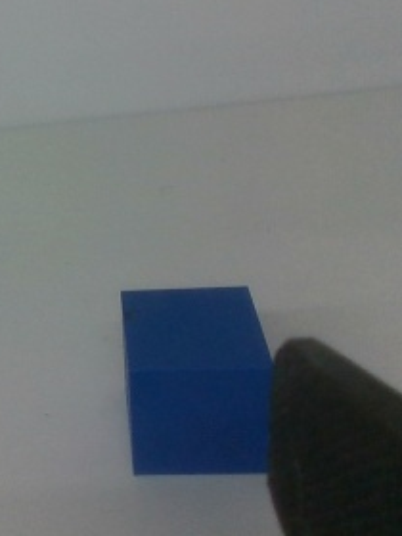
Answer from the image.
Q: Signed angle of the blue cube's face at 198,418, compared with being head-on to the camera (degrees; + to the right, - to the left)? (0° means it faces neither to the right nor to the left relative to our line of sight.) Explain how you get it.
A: Normal (right, down, forward): (0.09, 0.61, -0.79)
Result: 6
